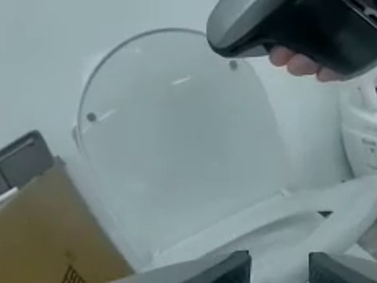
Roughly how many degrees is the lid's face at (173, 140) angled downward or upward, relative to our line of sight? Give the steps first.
Normal (right, down, forward): [0.04, 0.14, -0.99]
Result: 8° downward
